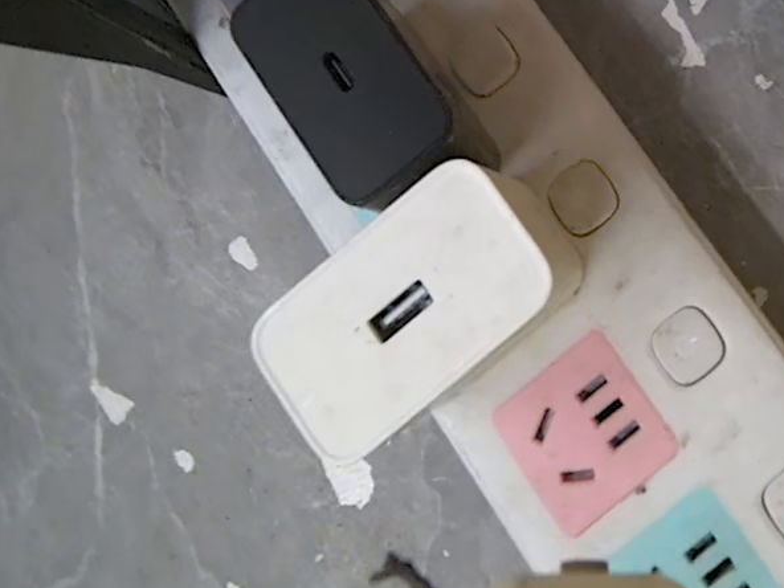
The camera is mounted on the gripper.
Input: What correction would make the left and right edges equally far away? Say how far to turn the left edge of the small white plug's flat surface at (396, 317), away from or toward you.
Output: turn it 16° toward me
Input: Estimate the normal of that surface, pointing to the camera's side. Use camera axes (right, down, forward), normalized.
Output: x=-0.27, y=0.02, z=-0.96
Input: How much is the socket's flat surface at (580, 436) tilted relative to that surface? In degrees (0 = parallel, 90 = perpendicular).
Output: 3°
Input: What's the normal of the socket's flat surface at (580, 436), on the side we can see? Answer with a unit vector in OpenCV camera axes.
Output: x=-0.30, y=-0.02, z=-0.95
